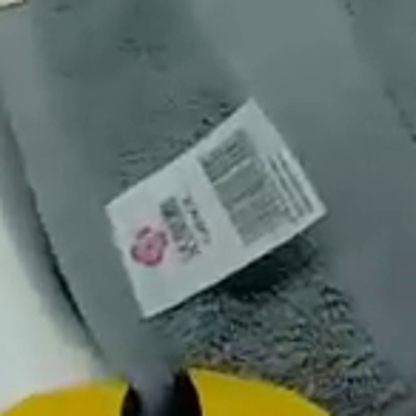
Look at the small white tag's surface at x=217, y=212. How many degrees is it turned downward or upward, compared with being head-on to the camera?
Upward by 17 deg

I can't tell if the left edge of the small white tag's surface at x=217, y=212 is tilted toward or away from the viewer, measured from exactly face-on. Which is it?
Away from the viewer

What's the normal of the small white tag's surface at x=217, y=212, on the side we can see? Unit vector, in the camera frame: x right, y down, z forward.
[-0.43, -0.27, -0.86]

